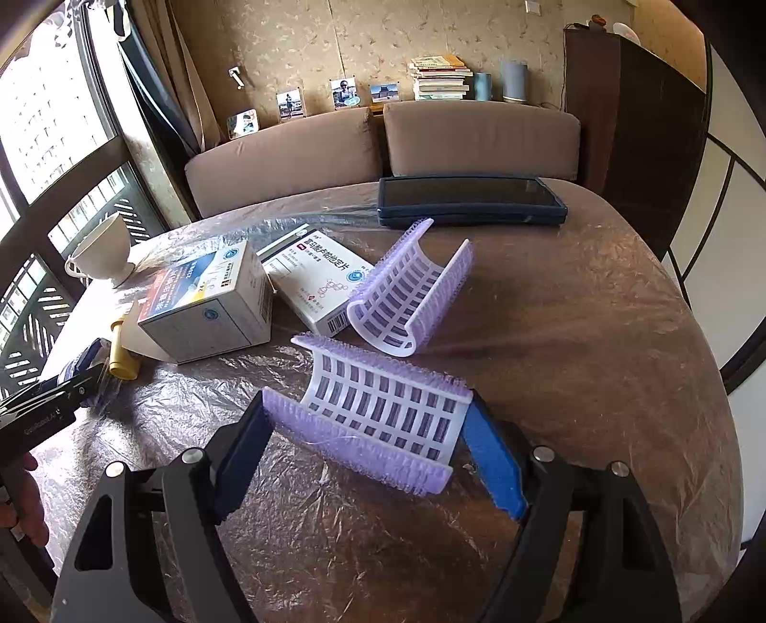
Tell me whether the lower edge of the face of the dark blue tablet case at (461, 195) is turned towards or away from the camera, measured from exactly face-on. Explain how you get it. Normal (right, down, forward): x=-0.11, y=-0.66, z=-0.74
Result: towards the camera
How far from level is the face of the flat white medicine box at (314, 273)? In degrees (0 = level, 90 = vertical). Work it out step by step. Normal (right, down, forward): x=-0.11, y=-0.66, z=-0.75
Up: x=-0.12, y=-0.65, z=-0.75
Result: 1°
